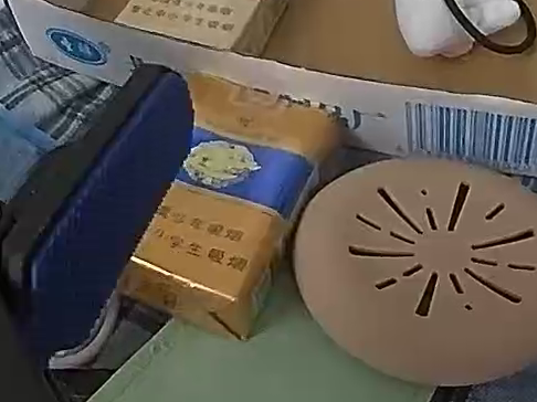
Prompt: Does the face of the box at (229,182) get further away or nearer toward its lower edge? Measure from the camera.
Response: nearer

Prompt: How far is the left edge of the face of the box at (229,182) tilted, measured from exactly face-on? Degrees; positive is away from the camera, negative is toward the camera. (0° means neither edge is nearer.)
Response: 2

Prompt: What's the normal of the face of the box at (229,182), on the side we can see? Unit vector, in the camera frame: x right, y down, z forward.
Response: (0.00, -0.70, -0.71)

